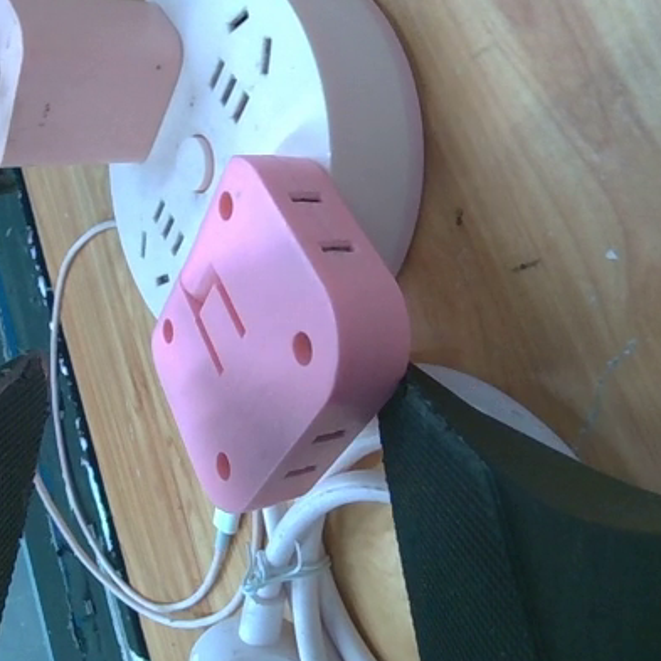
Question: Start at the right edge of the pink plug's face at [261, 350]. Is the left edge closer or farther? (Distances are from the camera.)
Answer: farther

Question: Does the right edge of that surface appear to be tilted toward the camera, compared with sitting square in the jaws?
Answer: yes

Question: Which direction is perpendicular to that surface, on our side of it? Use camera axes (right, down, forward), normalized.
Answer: (-0.76, 0.12, -0.64)

